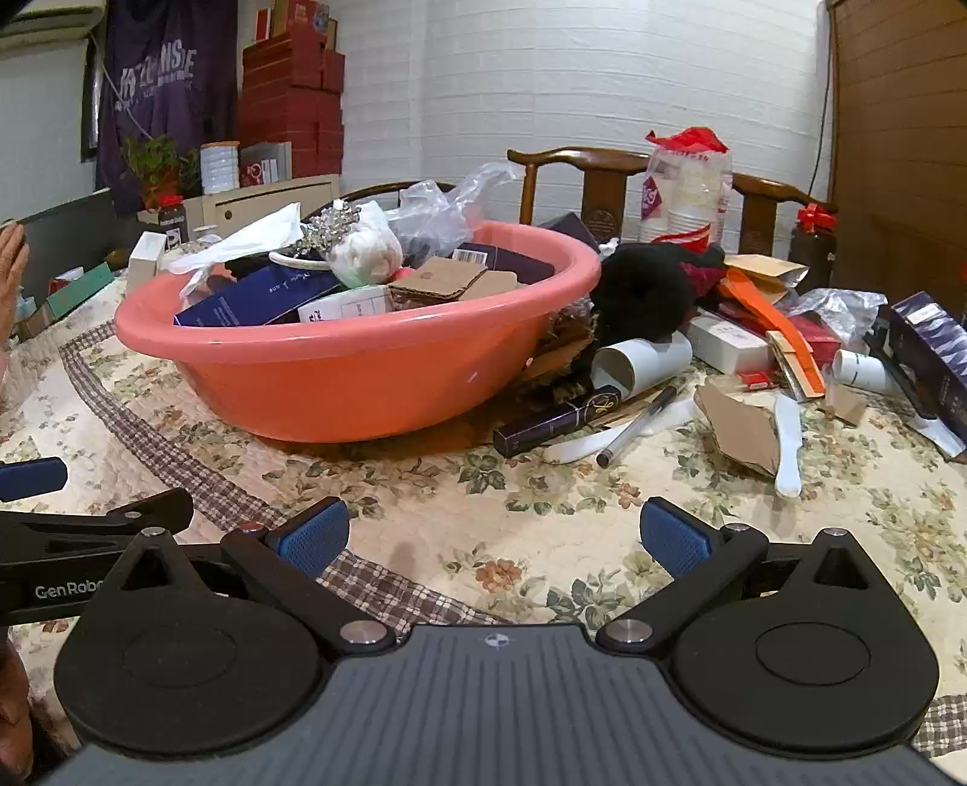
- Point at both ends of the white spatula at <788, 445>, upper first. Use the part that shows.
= <787, 393> and <788, 498>
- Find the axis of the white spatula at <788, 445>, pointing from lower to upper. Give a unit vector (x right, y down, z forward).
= x=0.57, y=-0.32, z=0.75
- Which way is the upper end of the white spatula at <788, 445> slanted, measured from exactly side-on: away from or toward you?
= Away from me
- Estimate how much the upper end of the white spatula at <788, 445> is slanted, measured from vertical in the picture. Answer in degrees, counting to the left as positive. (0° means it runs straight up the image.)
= 1
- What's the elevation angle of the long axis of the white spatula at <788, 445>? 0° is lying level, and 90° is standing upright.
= 5°
